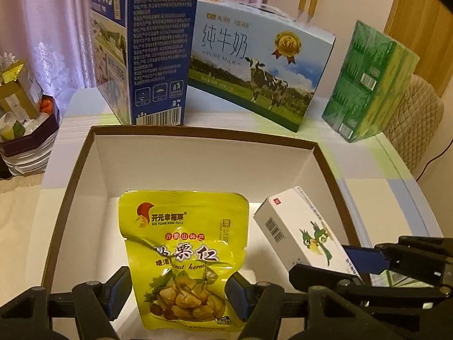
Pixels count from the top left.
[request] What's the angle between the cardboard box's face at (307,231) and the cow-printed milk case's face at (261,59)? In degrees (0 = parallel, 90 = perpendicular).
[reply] 89 degrees.
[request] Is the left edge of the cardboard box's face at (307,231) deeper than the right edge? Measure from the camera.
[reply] No.
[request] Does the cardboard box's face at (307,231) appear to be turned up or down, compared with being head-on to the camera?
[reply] Up.
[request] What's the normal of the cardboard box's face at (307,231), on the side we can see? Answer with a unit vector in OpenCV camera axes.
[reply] [0.28, -0.66, -0.70]
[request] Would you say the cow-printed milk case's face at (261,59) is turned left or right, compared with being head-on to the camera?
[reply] Left.
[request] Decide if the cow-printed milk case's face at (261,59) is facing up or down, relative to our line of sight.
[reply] Down.
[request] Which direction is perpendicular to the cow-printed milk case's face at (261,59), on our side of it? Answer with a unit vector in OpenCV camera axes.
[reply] [-0.42, 0.58, -0.70]
